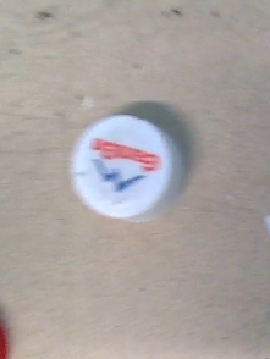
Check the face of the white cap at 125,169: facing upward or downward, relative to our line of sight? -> upward
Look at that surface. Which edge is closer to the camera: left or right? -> the right edge
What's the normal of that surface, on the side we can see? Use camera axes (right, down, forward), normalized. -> (-0.36, -0.13, -0.92)
